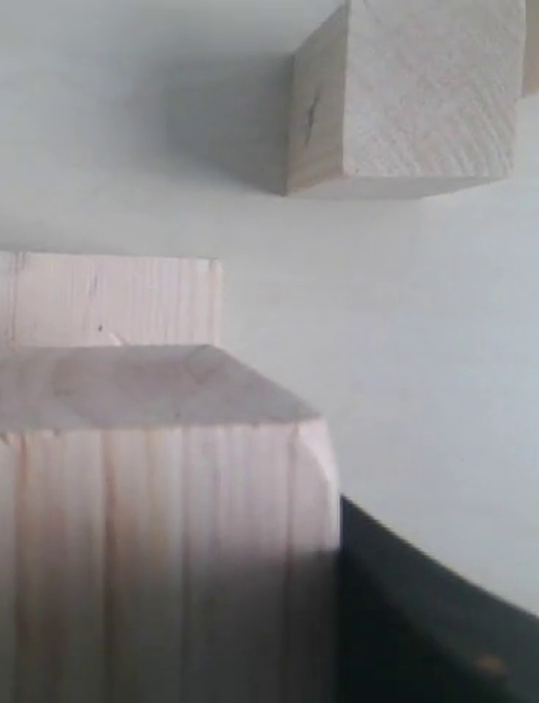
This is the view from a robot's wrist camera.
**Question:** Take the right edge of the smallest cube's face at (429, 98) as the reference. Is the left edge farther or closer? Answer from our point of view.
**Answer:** Closer.

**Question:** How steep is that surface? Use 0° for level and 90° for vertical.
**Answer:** 1°.

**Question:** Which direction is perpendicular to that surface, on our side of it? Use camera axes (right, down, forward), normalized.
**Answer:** x=0.26, y=0.08, z=-0.96

